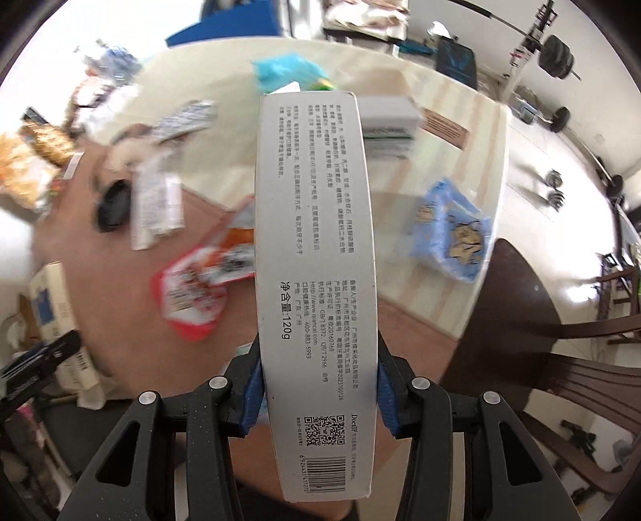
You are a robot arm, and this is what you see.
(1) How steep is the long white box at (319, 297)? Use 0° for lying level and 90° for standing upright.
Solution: 10°.
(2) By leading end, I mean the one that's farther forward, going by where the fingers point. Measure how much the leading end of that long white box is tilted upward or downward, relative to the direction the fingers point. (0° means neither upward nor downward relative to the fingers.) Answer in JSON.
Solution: {"direction": "up", "degrees": 74}
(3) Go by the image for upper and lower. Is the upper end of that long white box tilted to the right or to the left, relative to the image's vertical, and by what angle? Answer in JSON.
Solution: {"direction": "left", "degrees": 2}
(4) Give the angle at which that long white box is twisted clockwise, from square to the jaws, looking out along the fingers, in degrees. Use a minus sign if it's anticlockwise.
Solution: -2
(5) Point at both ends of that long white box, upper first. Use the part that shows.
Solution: (312, 91) and (325, 501)
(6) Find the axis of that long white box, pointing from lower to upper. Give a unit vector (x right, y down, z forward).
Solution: x=-0.03, y=-1.00, z=0.06
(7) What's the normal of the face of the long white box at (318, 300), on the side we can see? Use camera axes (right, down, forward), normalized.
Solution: x=0.01, y=-0.06, z=-1.00
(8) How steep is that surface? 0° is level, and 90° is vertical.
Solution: 11°.
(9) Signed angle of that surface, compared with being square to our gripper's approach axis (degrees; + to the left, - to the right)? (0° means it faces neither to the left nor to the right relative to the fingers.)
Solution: 0
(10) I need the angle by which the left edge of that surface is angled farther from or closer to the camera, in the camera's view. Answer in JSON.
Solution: {"direction": "none", "degrees": 0}
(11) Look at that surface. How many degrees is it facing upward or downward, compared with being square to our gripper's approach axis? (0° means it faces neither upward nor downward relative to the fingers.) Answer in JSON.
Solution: {"direction": "up", "degrees": 16}
